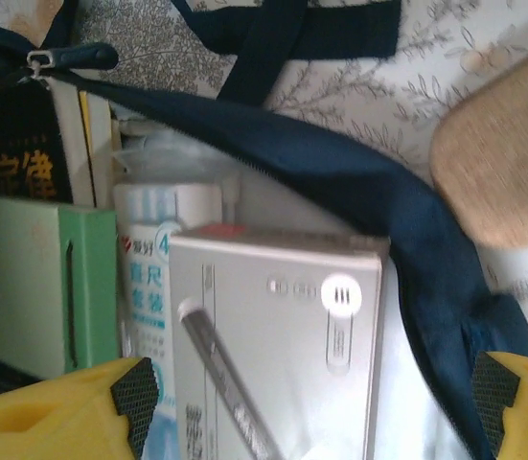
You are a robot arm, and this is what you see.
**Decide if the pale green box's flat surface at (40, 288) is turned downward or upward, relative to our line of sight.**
down

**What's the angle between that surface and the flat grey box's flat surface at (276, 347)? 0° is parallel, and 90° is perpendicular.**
6°

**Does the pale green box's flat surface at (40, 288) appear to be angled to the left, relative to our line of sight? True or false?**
true

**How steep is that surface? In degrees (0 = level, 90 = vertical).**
3°

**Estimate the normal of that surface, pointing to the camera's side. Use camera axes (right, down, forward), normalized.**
[-0.51, 0.13, -0.85]

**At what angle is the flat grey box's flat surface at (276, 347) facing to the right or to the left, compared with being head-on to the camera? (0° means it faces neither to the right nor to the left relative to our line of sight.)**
26° left

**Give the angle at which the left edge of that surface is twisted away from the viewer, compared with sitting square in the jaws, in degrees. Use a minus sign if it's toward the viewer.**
19

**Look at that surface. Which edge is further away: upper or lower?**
lower

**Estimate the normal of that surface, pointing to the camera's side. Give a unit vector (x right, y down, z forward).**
[-0.43, 0.18, -0.88]

